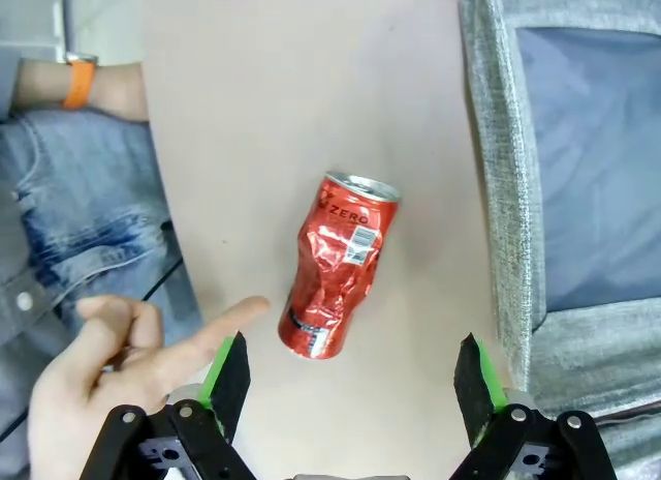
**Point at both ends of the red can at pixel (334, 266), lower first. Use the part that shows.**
(309, 358) and (359, 175)

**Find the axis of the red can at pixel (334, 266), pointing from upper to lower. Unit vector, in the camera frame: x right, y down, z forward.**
(-0.24, 0.92, 0.31)

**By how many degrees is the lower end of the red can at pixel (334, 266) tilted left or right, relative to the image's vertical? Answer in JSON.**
{"direction": "left", "degrees": 15}

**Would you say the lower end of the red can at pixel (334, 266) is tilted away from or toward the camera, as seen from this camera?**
Away.

